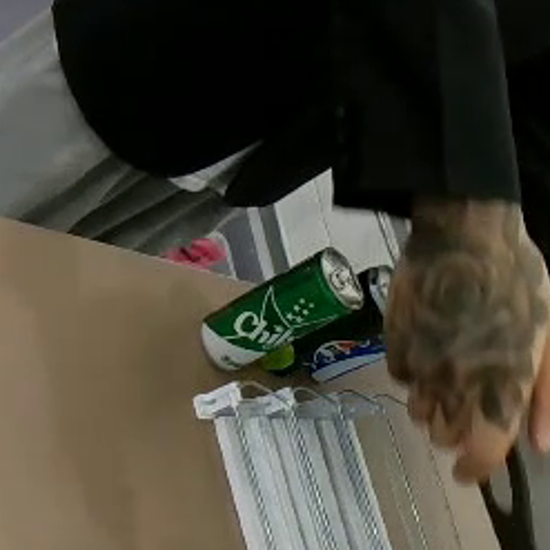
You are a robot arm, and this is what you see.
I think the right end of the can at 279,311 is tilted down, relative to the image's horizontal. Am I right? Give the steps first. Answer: Ends: right 354,275; left 205,349
Result: No.
